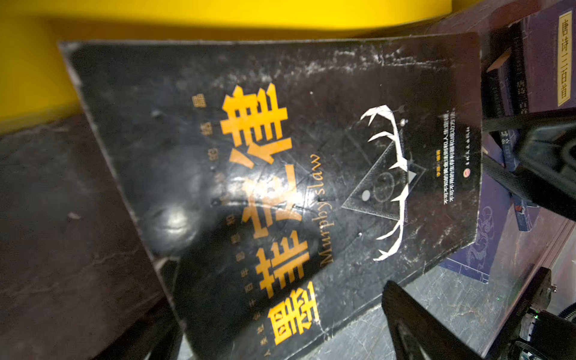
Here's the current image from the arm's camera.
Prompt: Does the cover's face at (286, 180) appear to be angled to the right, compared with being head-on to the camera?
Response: yes

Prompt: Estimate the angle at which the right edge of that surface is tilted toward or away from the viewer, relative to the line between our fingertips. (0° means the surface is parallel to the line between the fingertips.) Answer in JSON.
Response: {"direction": "away", "degrees": 26}

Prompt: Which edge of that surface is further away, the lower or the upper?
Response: the lower edge

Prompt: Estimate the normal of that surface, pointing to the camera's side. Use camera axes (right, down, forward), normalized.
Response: [0.46, 0.15, -0.88]

